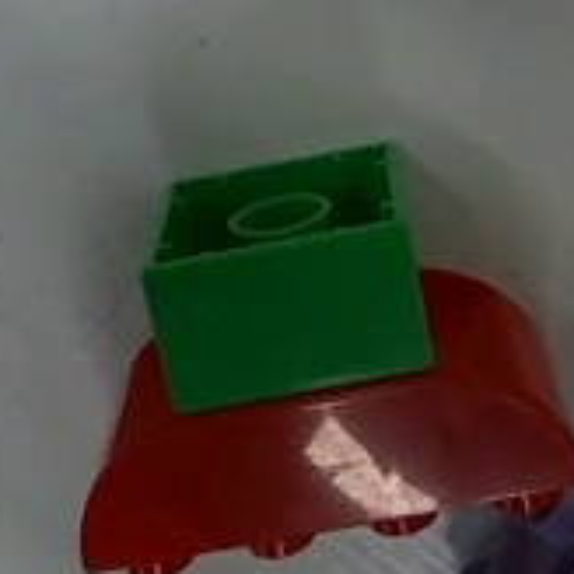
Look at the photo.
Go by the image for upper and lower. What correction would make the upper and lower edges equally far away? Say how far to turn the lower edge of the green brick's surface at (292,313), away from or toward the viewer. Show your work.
Normal (right, down, forward): [-0.03, 0.38, -0.93]
Result: Turn it toward the viewer by 23 degrees
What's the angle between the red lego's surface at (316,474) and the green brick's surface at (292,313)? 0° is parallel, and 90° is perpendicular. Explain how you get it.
Normal (right, down, forward): [-0.03, 0.38, -0.93]
Other normal: [-0.03, 0.38, -0.93]
Result: 0 degrees
